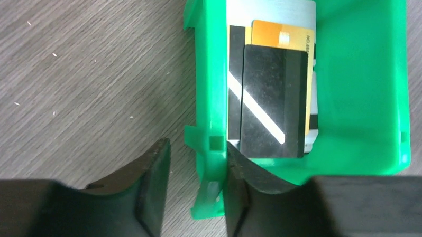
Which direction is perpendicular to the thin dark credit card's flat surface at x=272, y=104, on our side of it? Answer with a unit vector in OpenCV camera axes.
(0.26, 0.03, -0.97)
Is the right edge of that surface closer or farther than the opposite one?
farther
